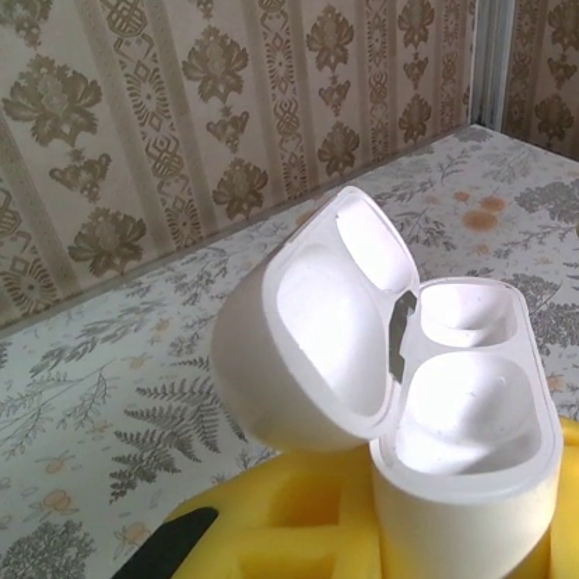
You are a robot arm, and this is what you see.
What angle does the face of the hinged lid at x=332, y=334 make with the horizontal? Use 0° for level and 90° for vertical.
54°

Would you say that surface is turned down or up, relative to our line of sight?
up

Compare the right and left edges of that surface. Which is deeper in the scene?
the right edge

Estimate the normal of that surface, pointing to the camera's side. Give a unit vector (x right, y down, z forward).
[0.73, -0.51, -0.45]

